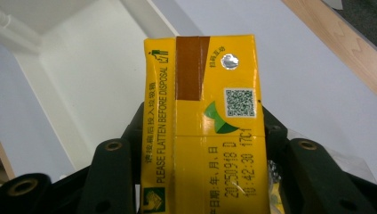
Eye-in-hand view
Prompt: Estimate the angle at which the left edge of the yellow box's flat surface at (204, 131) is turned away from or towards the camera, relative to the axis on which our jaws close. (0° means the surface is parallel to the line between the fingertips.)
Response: 4° away

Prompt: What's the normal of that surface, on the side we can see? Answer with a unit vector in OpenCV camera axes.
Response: [-0.05, -0.19, -0.98]

